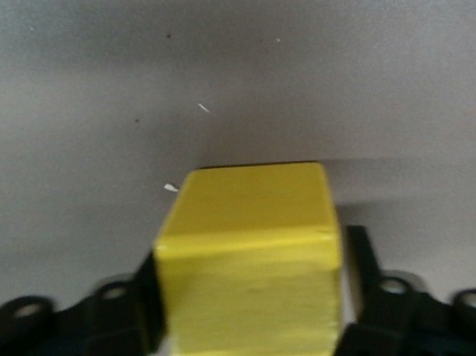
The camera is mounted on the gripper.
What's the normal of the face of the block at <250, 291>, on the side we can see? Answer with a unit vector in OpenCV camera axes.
x=-0.07, y=0.43, z=-0.90
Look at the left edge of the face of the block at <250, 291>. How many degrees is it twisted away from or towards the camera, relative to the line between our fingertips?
2° towards
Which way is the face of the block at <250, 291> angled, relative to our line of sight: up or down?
Down
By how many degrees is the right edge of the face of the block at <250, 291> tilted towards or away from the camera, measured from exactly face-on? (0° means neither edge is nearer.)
3° towards
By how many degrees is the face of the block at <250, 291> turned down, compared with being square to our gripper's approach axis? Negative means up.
7
